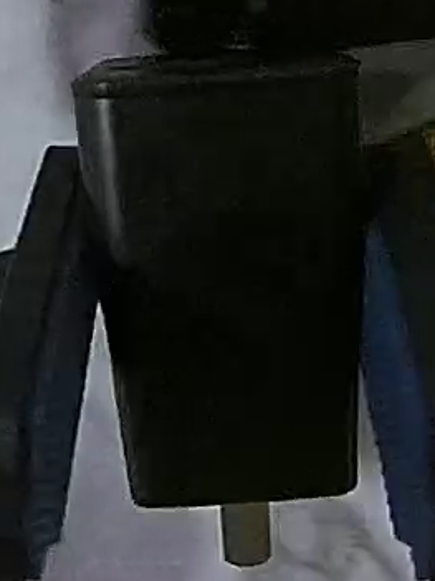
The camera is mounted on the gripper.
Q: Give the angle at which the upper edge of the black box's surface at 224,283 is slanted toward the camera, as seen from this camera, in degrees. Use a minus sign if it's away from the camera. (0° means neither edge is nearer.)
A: 25
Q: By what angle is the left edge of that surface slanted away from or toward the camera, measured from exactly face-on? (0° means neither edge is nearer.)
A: 0°
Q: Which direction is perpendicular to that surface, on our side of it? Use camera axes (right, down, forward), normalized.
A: [-0.01, 0.43, -0.90]
